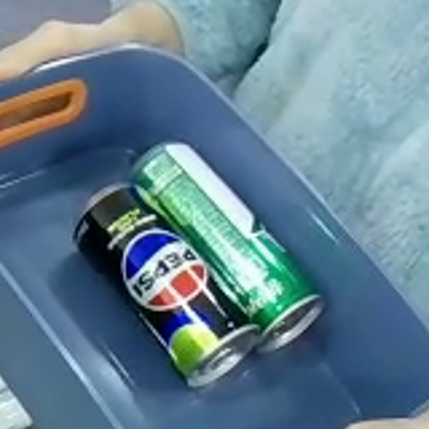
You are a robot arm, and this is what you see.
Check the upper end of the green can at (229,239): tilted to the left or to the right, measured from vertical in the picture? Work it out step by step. Ends: upper (151,149); lower (304,332)
Result: To the left.
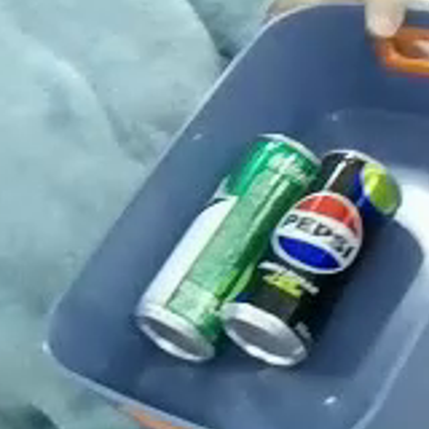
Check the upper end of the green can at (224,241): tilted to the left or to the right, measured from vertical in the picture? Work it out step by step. Ends: upper (293,139); lower (157,345)
Result: To the right.
